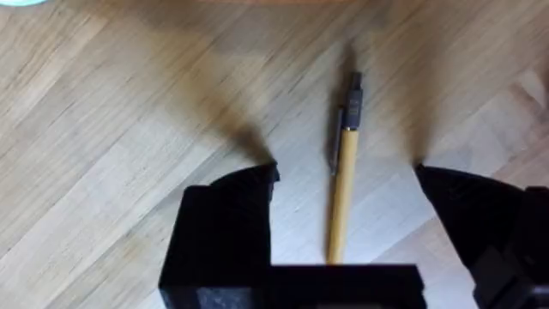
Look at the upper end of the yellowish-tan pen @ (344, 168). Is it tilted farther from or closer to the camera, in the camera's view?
Closer to the camera
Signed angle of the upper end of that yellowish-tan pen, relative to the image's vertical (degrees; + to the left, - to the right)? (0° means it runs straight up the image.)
-6
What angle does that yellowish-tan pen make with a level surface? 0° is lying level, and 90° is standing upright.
2°
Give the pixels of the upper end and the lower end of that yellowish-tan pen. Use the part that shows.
(354, 72) and (334, 264)
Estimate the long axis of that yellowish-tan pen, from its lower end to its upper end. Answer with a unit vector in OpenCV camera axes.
x=0.02, y=-0.94, z=-0.34
